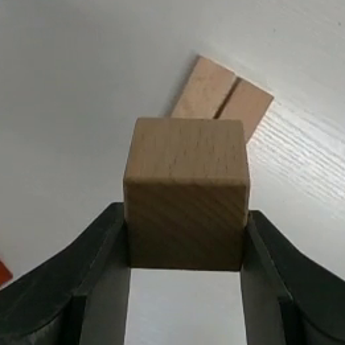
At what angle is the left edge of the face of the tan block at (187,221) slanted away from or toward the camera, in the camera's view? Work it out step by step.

Normal (right, down, forward): (-0.08, 0.58, -0.81)
Result: away by 4 degrees

